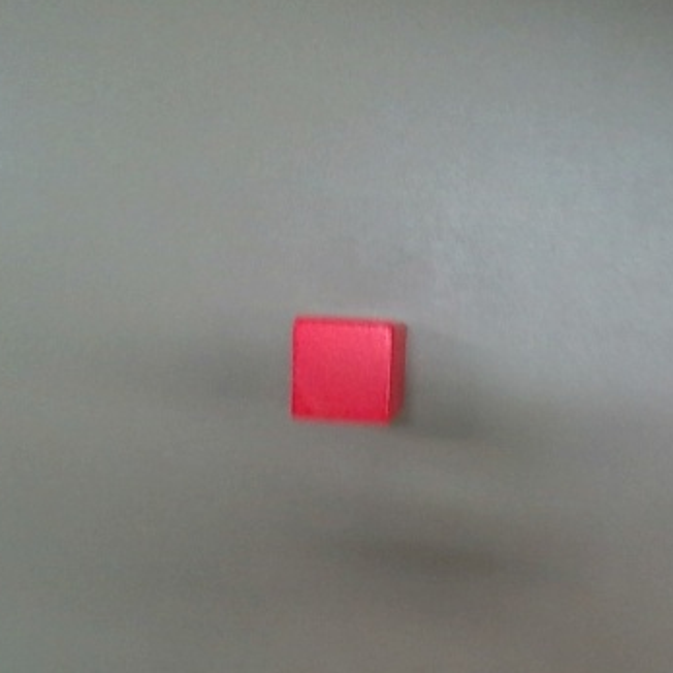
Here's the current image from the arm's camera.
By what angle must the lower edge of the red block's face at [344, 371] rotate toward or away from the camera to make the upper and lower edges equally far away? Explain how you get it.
Normal (right, down, forward): [-0.24, 0.03, -0.97]
Result: Turn it toward the camera by 4°.

